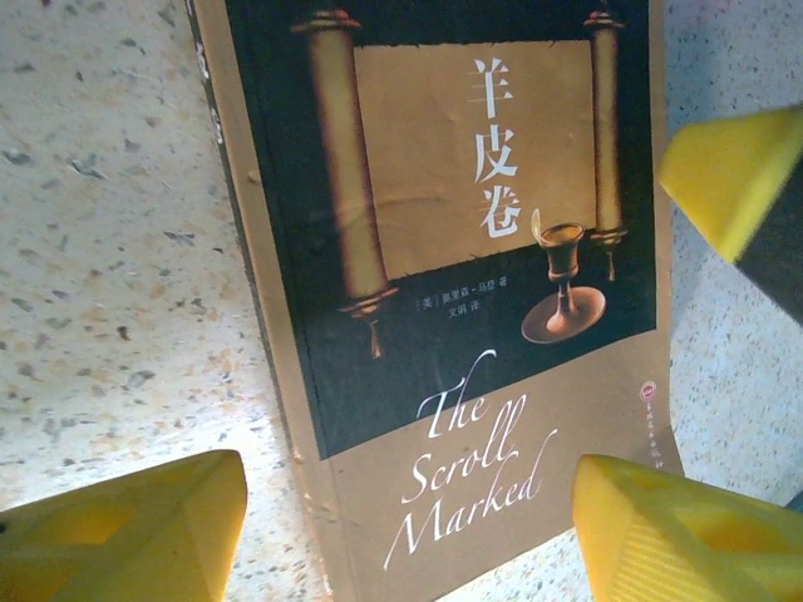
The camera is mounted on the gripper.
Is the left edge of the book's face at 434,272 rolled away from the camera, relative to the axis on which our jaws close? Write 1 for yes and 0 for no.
0
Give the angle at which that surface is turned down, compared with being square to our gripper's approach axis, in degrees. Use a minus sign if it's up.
-15
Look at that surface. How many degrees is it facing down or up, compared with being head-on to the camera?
9 deg down
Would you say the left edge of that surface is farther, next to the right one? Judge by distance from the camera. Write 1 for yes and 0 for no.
0
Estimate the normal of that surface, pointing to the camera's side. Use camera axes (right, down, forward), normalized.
x=0.47, y=0.18, z=-0.86
